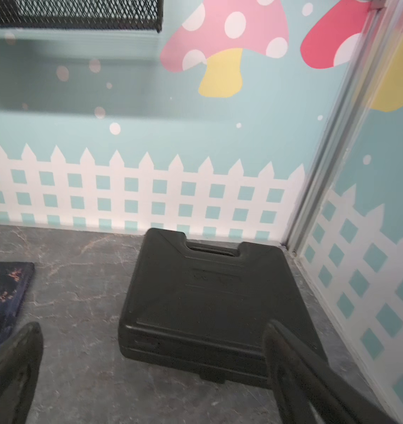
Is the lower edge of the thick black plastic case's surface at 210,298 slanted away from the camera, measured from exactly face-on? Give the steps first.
Normal (right, down, forward): [0.16, -0.84, -0.52]
Result: no
